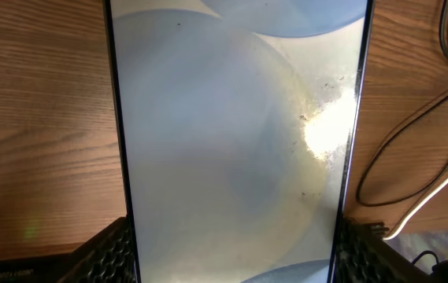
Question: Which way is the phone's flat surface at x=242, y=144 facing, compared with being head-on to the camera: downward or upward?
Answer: Down

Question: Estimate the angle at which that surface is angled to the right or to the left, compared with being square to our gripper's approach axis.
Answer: 3° right

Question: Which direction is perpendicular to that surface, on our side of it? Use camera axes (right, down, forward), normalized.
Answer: (0.04, 0.30, -0.95)

